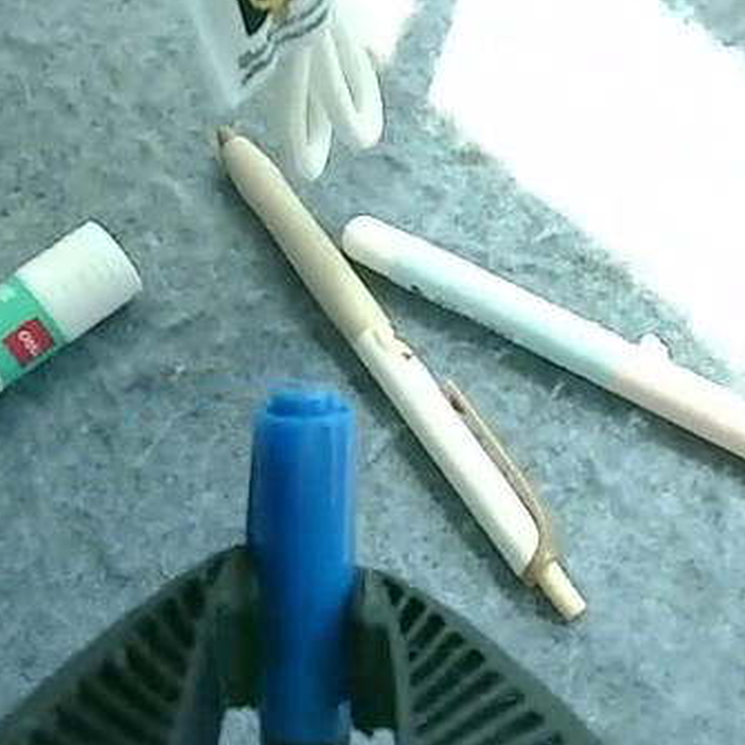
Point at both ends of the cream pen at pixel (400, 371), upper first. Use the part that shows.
(219, 131) and (582, 611)
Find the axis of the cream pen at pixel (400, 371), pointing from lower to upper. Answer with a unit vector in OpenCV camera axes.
x=-0.57, y=-0.77, z=0.30
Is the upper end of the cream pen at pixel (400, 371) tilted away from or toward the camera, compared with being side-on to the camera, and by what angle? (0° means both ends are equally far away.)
away from the camera by 18 degrees
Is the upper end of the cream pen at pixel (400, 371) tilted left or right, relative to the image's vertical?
left
